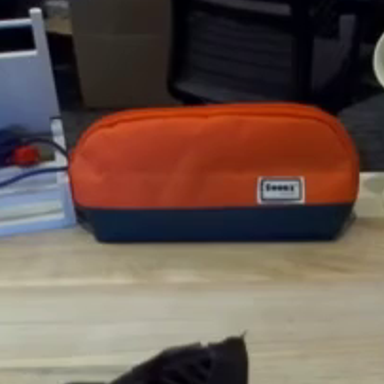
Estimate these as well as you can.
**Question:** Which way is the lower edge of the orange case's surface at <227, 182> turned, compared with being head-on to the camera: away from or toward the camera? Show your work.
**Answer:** Normal (right, down, forward): [-0.04, 0.17, -0.98]
Result: Away.

